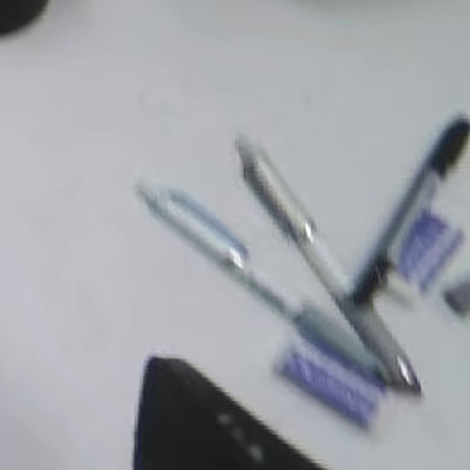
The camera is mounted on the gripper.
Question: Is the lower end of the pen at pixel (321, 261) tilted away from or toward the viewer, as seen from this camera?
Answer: Toward

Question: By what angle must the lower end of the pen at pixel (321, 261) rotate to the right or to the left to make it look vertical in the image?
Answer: Turn it left by 36°

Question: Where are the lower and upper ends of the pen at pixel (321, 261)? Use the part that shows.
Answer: (416, 394) and (235, 141)

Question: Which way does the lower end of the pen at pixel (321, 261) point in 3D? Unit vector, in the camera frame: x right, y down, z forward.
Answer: (0.51, 0.83, -0.23)

